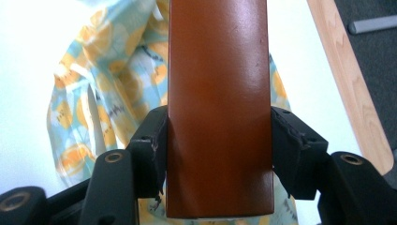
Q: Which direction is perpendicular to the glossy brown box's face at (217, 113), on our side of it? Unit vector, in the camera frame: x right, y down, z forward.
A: (0.02, -0.13, -0.99)
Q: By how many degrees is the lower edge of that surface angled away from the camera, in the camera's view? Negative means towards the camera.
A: -7
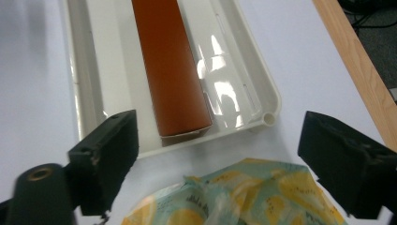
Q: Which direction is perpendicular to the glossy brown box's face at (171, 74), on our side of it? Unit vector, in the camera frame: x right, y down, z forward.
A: (0.14, -0.30, -0.94)
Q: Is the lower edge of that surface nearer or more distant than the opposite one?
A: Nearer
